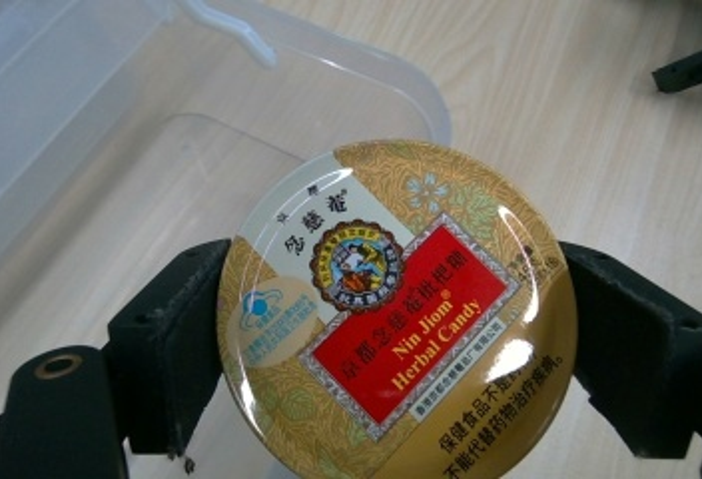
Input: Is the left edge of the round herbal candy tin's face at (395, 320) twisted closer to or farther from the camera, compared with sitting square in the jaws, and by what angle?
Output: Closer to the camera by 1 degree
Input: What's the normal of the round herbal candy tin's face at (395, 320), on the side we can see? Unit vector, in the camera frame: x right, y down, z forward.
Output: (0.01, -0.17, -0.99)
